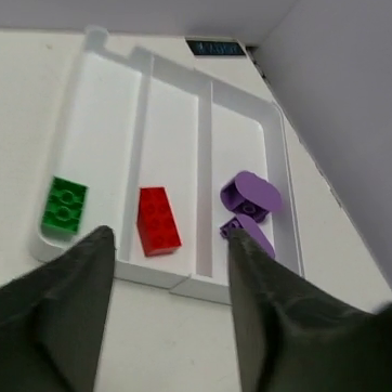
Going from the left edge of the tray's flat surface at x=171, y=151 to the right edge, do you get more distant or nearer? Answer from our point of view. more distant
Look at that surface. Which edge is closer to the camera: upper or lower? lower
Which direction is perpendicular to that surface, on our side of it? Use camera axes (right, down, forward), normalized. (0.49, -0.46, -0.74)
